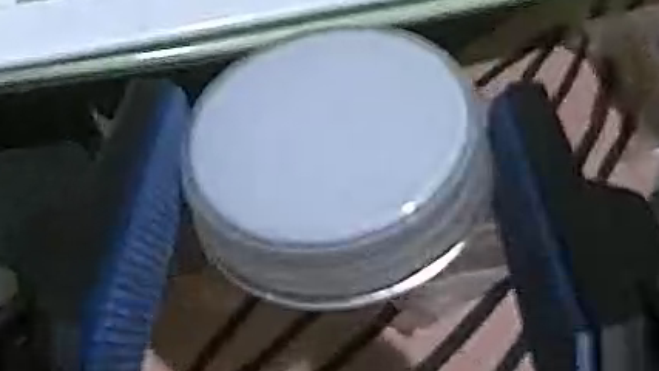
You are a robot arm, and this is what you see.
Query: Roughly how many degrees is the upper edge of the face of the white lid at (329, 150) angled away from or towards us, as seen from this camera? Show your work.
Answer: Normal (right, down, forward): x=-0.13, y=-0.58, z=-0.80
Result: 38° away from us
